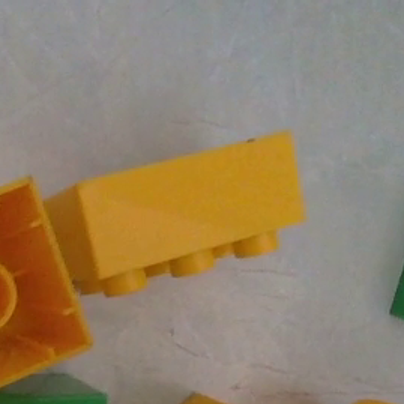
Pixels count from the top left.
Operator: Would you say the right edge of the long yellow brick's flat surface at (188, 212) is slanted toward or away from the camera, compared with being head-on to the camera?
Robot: away
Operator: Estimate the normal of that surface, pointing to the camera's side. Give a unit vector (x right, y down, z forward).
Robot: (0.48, -0.13, -0.87)
